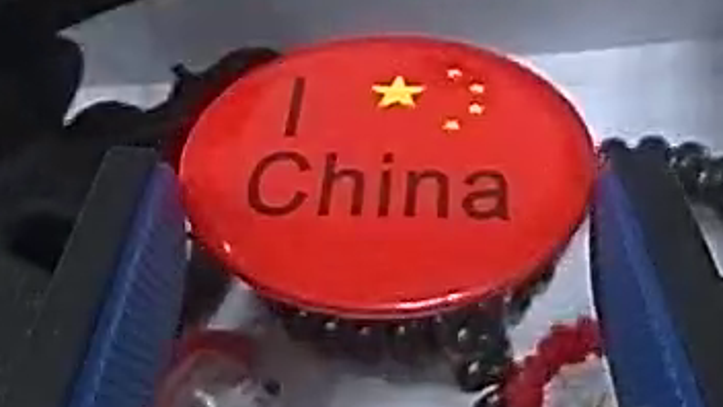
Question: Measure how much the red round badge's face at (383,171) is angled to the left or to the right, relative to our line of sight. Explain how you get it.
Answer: Normal (right, down, forward): [-0.01, -0.49, -0.87]
Result: 0 degrees.

